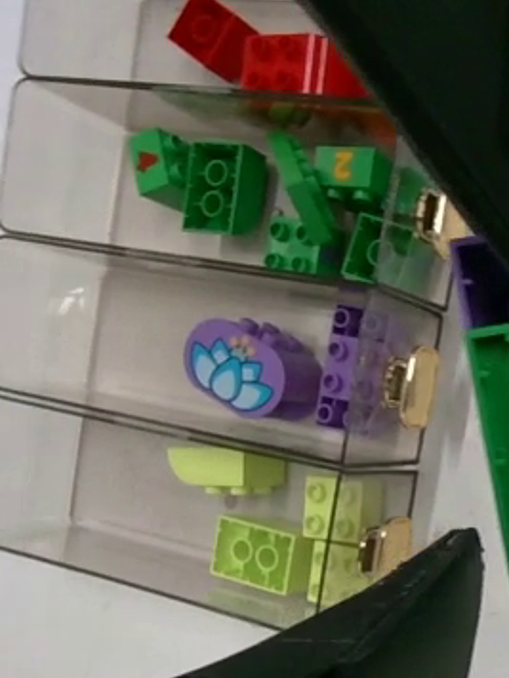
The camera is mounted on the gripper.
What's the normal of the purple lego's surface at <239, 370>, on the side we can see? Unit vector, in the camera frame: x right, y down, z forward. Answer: (-0.62, -0.13, -0.78)
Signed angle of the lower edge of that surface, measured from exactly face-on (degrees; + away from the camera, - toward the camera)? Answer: -7
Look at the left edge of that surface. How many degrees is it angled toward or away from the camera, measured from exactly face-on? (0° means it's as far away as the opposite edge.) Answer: 40° away
